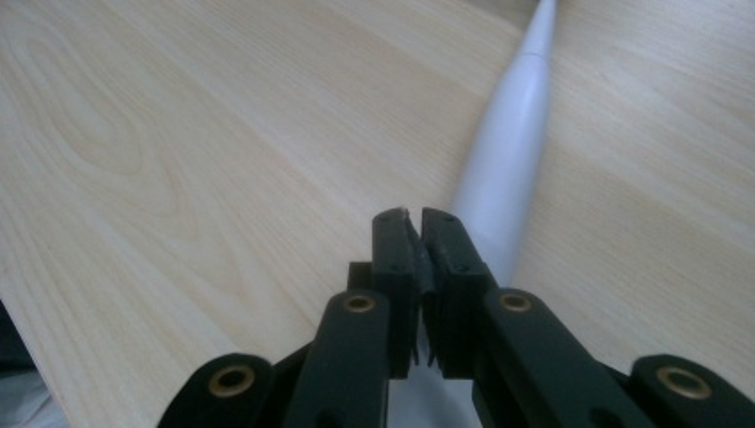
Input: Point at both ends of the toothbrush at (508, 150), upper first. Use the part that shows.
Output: (539, 0) and (480, 281)
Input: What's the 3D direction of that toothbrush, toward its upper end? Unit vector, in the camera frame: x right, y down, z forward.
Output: x=0.32, y=-0.84, z=0.45
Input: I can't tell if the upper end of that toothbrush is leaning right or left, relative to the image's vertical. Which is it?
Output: right
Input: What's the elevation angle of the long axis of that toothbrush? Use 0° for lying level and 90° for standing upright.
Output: 1°
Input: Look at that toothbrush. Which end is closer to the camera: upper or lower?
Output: lower
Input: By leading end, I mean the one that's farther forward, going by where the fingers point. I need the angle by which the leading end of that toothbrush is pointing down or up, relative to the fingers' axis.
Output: up by 44°
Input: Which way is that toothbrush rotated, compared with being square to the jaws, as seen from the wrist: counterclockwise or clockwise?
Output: clockwise
